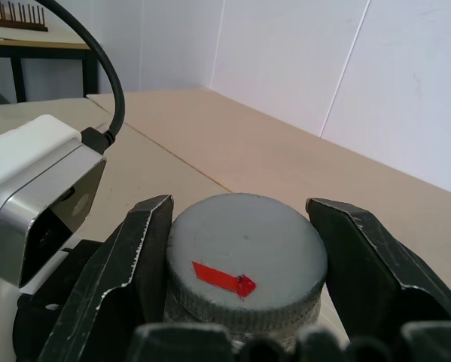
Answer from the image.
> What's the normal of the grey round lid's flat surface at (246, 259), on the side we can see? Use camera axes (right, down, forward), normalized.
(0.07, -0.84, -0.54)
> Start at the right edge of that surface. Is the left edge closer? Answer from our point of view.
Yep
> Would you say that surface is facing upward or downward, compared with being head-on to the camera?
Upward
